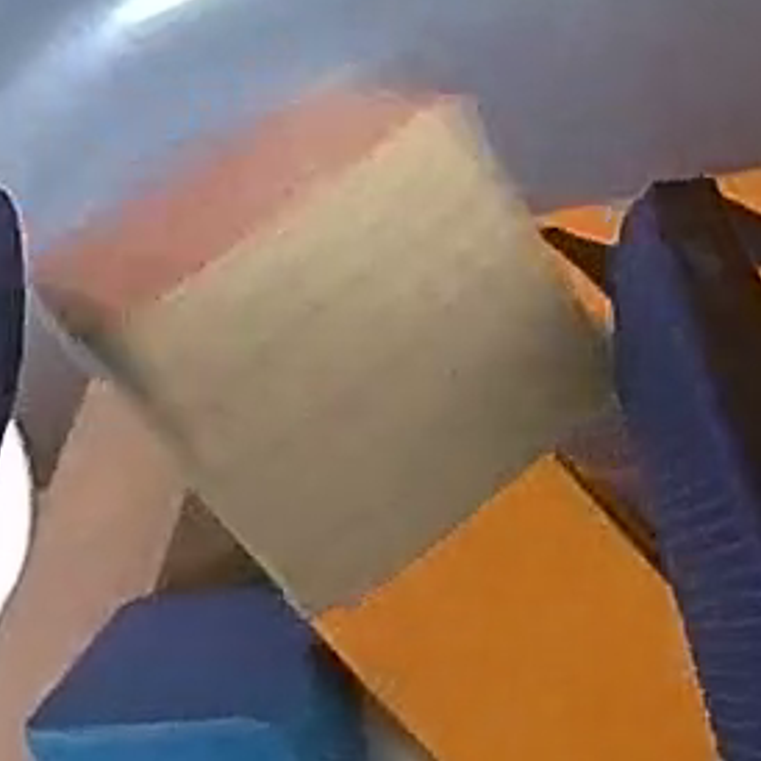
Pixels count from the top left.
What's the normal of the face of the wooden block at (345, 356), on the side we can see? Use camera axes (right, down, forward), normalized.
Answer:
[0.38, 0.34, -0.86]
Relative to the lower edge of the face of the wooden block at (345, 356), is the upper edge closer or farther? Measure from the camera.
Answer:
closer
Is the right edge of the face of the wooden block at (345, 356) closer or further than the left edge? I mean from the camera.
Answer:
further
